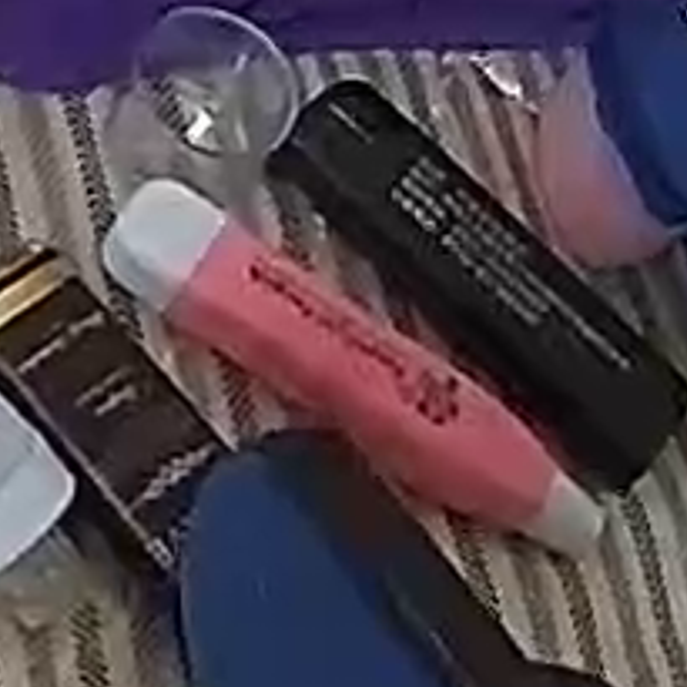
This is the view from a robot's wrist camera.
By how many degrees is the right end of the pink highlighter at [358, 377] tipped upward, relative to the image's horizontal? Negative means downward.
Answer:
-34
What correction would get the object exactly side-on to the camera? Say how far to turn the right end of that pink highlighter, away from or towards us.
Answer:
Turn it towards us by 8°
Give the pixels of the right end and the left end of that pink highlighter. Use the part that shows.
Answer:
[597, 540] and [115, 213]
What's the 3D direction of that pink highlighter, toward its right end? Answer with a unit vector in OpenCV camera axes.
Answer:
[0.83, 0.55, 0.11]
